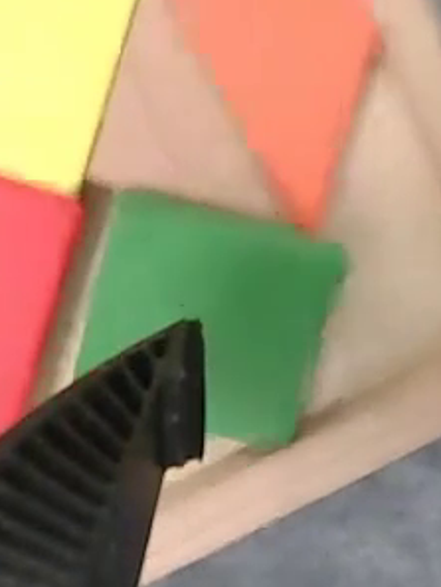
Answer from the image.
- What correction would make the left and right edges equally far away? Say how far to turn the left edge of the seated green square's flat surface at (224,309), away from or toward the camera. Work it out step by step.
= Normal (right, down, forward): x=0.02, y=0.26, z=-0.97
Result: Turn it 1 degree away from the camera
